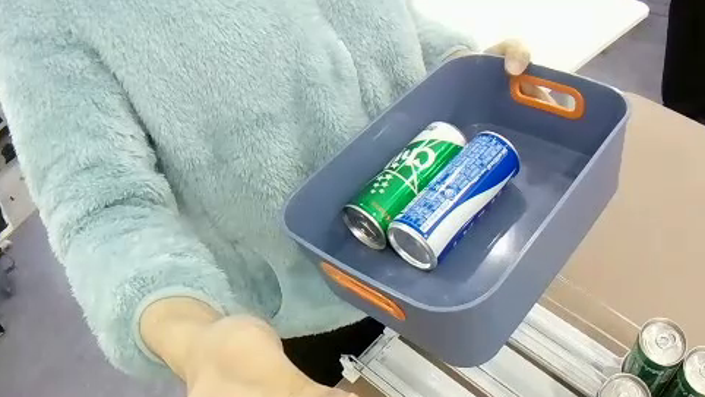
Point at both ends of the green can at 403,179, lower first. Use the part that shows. 352,233 and 455,126
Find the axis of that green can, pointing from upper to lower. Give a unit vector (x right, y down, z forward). x=-0.65, y=0.68, z=-0.36
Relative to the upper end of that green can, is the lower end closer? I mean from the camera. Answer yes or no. Yes.
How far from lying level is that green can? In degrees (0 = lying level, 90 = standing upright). 5 degrees.
